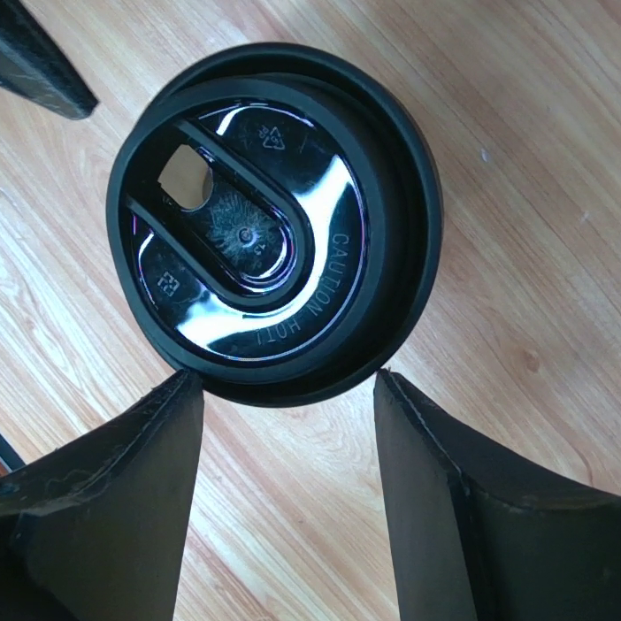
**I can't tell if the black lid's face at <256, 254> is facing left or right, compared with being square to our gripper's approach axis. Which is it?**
Left

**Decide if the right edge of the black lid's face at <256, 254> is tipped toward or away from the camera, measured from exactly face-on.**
Toward

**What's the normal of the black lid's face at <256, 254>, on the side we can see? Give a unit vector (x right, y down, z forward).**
x=-0.30, y=0.15, z=-0.94

